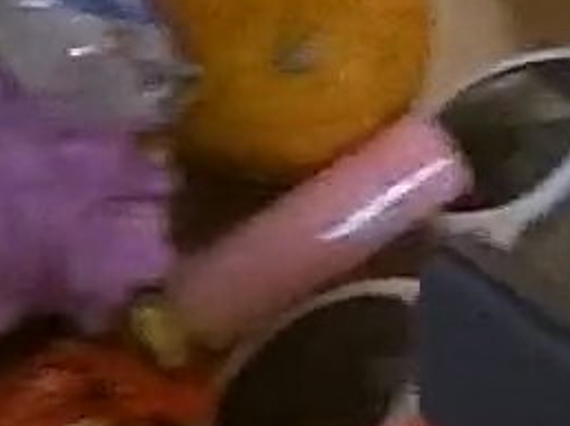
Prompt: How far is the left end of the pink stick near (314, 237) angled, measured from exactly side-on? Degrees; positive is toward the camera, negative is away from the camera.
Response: 0

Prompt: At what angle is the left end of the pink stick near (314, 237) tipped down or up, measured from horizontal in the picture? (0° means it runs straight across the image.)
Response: Down by 34°.

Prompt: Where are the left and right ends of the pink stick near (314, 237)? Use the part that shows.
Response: (176, 327) and (451, 144)

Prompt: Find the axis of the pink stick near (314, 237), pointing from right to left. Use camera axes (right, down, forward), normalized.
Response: (-0.84, 0.55, 0.01)

